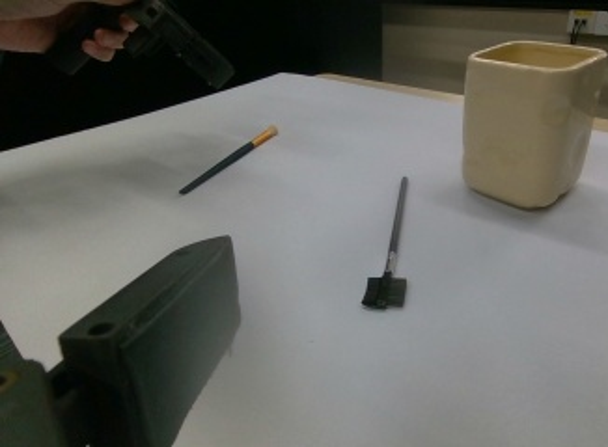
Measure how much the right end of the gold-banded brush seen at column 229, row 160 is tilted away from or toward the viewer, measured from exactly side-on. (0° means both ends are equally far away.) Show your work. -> Ends: right column 276, row 128; left column 181, row 194
Axis, left to right (right, down, forward): (0.47, -0.55, 0.68)
Result: 43° away
